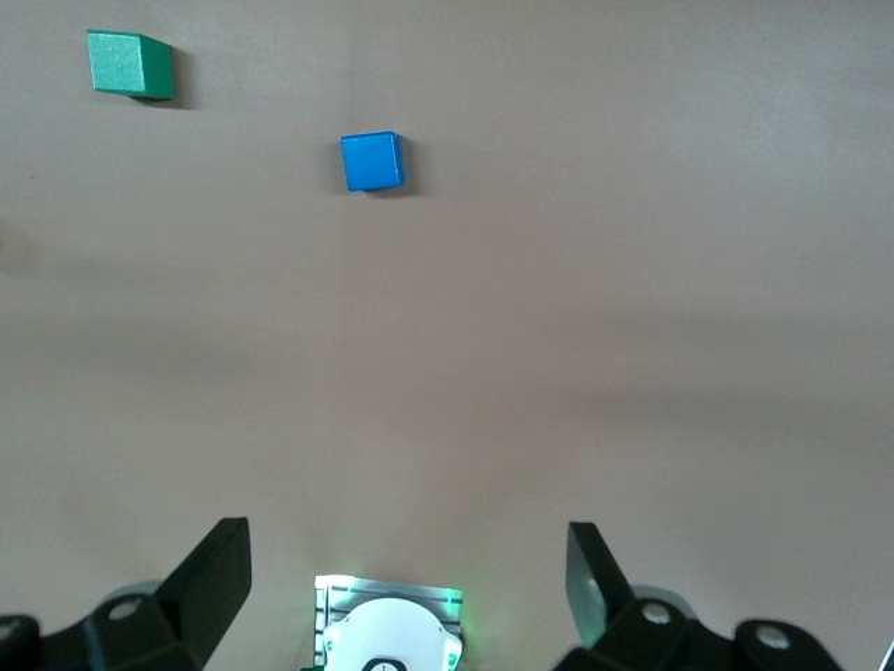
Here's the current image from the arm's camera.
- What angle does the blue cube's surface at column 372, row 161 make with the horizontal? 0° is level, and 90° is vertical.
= 7°
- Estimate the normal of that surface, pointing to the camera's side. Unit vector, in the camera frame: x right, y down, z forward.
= x=-0.03, y=0.41, z=-0.91
